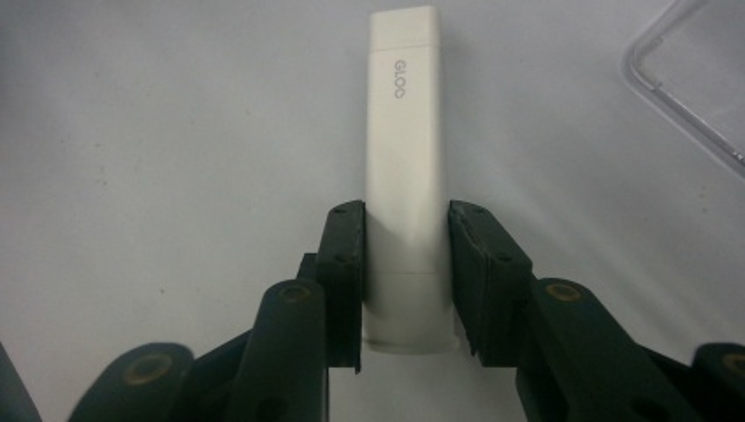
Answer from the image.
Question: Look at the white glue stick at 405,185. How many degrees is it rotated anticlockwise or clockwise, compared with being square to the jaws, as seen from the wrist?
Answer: 2° anticlockwise

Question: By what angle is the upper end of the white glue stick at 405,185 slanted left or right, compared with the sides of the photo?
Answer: 2° left

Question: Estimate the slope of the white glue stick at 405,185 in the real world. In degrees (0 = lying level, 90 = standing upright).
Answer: 1°

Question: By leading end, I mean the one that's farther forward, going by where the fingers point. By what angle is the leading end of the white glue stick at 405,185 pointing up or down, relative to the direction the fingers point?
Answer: 68° up

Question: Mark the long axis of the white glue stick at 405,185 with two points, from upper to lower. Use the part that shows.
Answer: 399,8 and 410,354

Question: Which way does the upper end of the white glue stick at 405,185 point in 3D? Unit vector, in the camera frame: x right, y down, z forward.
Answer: x=-0.03, y=-1.00, z=0.06

